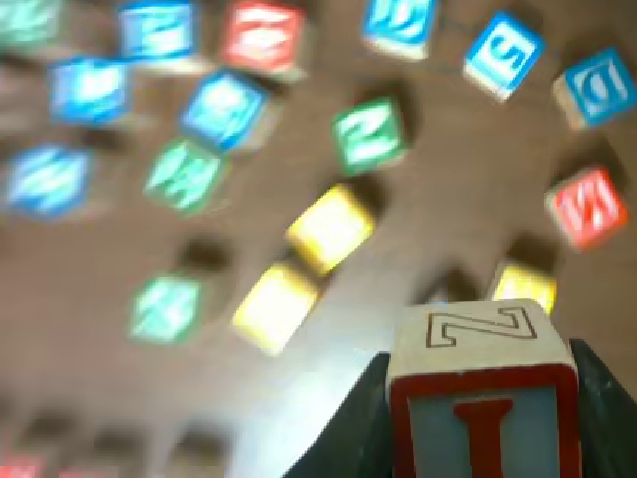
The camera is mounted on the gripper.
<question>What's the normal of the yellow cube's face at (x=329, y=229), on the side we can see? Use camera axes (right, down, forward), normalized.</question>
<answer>(-0.28, 0.15, -0.95)</answer>
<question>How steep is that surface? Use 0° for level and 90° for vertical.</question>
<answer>2 deg</answer>
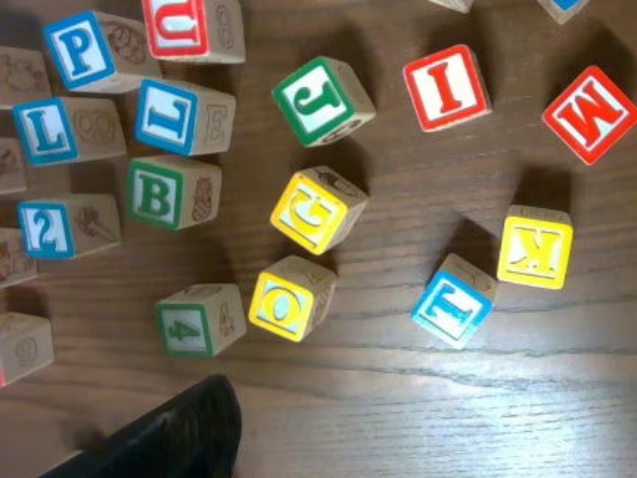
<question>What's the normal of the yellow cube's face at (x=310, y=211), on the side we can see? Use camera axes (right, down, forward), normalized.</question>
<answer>(-0.40, 0.26, -0.88)</answer>
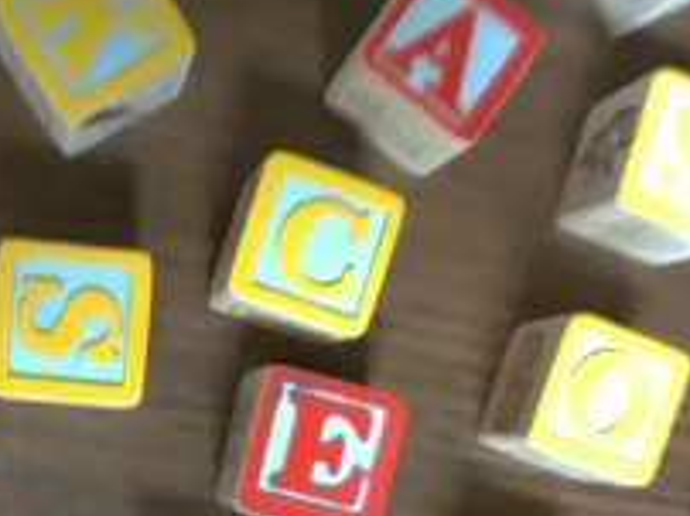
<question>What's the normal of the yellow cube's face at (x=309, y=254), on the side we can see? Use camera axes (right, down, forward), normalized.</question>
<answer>(0.25, -0.12, -0.96)</answer>
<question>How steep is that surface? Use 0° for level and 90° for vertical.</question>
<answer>1 deg</answer>
